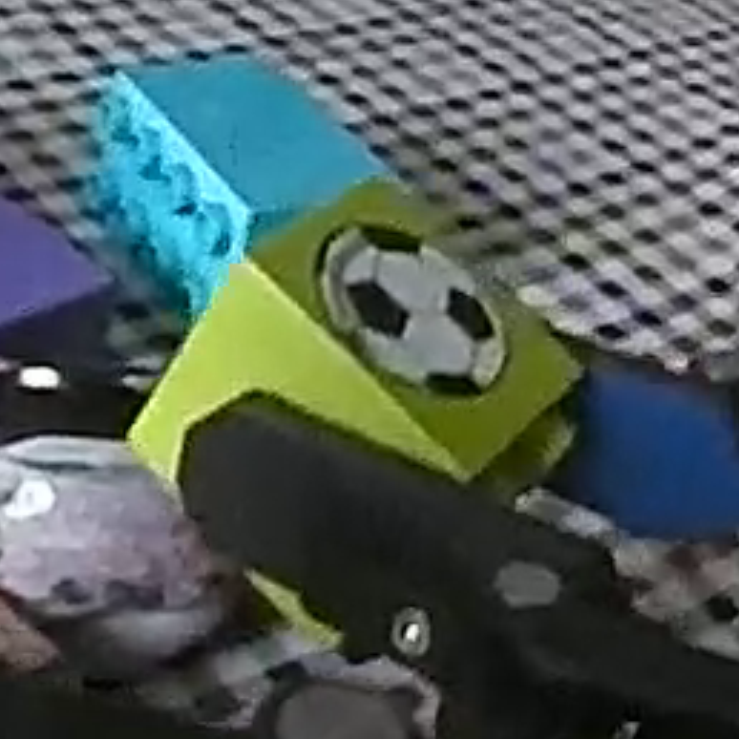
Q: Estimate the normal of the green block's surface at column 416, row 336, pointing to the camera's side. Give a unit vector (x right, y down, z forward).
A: x=0.48, y=-0.66, z=-0.57
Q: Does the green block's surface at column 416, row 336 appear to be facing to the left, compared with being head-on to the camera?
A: No
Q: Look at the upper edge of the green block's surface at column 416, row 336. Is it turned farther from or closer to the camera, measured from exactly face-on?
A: Farther
